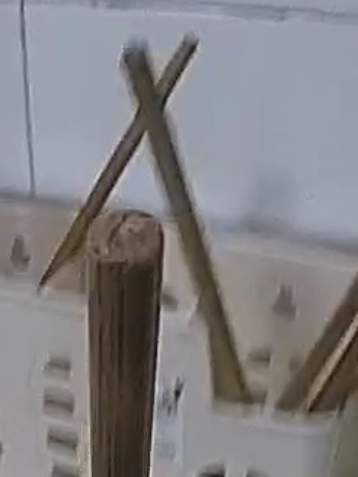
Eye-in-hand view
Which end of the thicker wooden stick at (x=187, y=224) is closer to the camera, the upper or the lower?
upper
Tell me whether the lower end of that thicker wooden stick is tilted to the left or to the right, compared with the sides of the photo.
right
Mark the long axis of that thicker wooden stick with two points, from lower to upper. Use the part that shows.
(x=241, y=406) and (x=130, y=44)
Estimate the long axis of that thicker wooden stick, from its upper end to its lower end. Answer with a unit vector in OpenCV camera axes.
x=0.26, y=0.83, z=0.50
